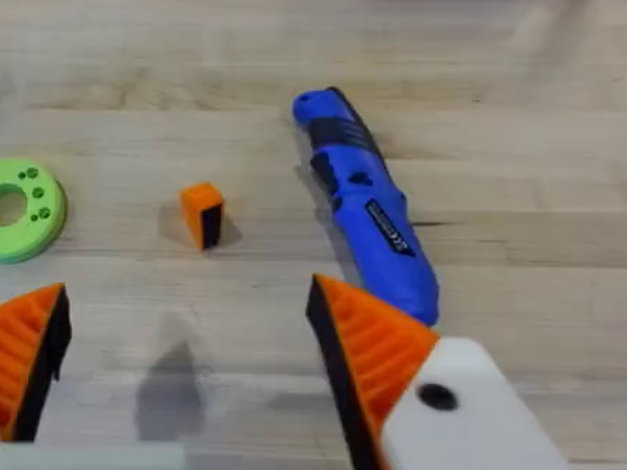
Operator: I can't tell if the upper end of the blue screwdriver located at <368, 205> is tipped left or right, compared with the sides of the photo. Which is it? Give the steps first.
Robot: Ends: upper <317, 86>; lower <420, 328>
Result: left
